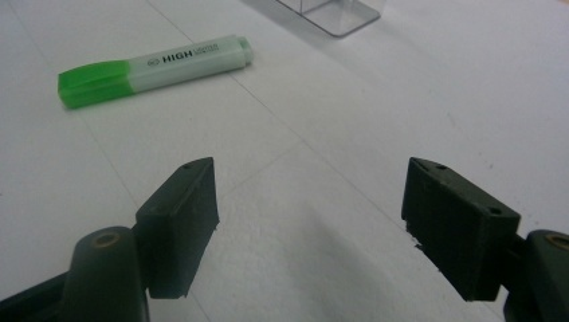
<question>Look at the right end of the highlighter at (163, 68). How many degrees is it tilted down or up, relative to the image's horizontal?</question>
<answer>Up by 14 deg.</answer>
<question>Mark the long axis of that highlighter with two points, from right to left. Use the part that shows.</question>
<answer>(250, 46) and (59, 94)</answer>
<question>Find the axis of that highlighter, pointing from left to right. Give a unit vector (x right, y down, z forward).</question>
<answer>[0.92, -0.32, 0.23]</answer>
